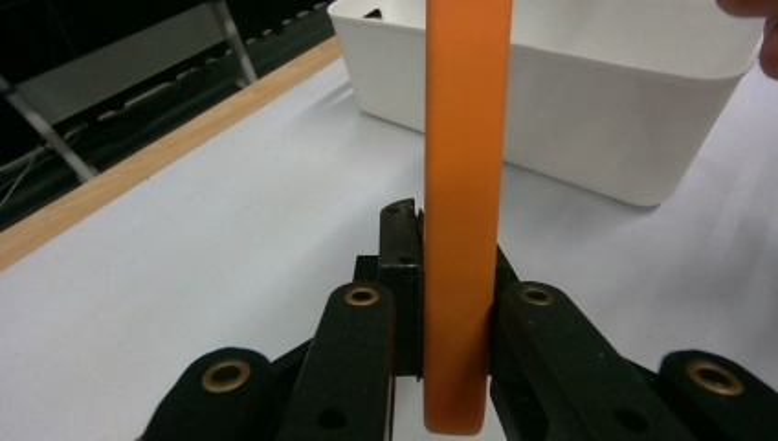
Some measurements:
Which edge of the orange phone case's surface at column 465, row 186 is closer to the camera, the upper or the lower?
The upper edge.
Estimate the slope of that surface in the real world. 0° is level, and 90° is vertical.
56°.
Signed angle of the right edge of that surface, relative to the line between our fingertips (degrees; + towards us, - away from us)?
5
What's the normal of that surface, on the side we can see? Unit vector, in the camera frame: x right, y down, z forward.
(-0.09, 0.23, -0.97)
